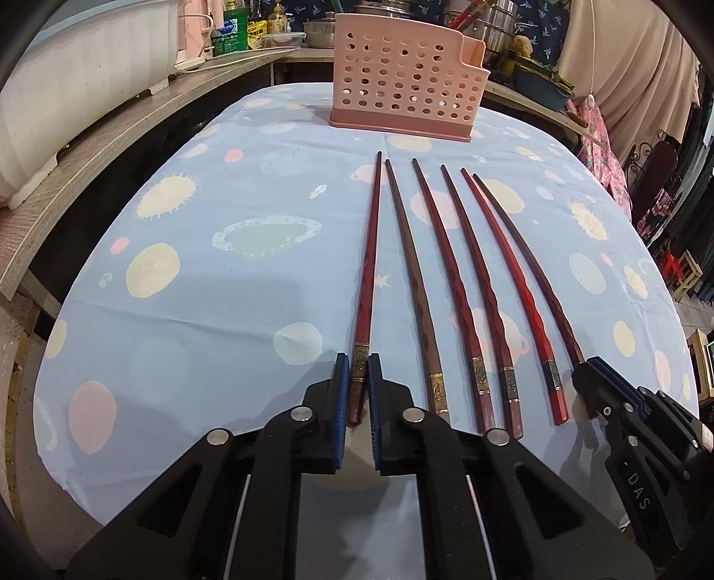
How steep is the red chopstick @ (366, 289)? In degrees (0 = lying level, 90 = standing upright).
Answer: 0 degrees
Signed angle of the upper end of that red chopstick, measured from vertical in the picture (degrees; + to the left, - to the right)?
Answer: -6
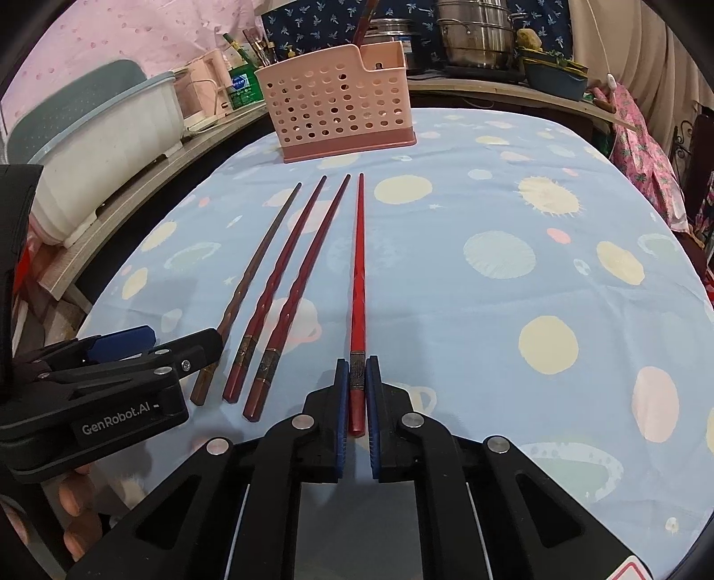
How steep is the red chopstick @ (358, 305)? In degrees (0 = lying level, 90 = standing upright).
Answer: 1 degree
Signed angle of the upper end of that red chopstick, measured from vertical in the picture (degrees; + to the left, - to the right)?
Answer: -1
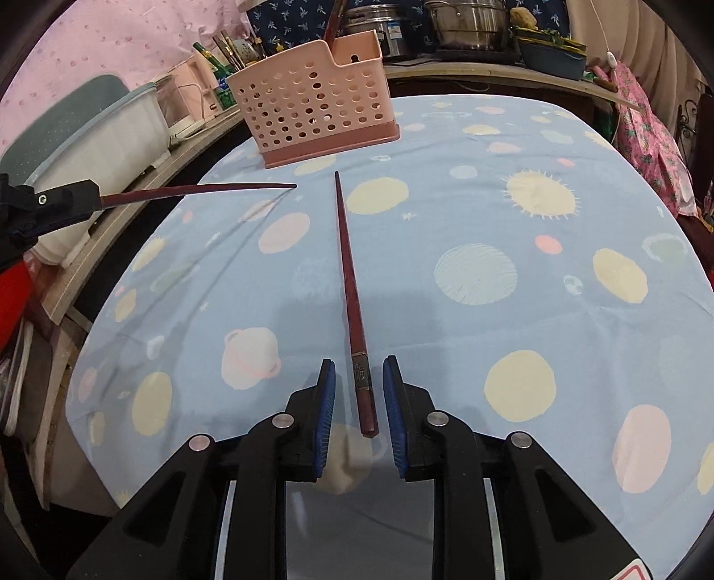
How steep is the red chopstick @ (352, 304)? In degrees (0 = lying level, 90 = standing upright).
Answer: 1 degree
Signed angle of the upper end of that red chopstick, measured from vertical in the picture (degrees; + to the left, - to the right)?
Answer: 7
